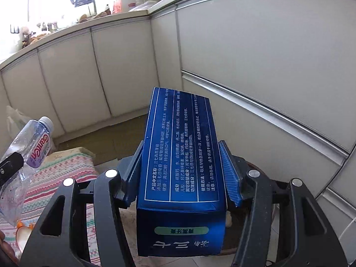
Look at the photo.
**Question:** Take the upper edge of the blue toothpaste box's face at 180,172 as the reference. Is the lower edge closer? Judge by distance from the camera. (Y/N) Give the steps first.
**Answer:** Normal (right, down, forward): x=0.13, y=-0.61, z=-0.78
Result: Y

